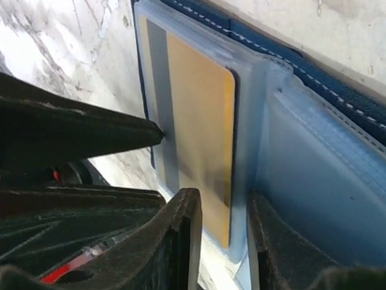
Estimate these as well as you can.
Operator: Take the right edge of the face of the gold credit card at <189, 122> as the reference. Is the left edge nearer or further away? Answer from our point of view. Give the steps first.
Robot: Normal (right, down, forward): x=-0.82, y=0.40, z=-0.41
Result: further away
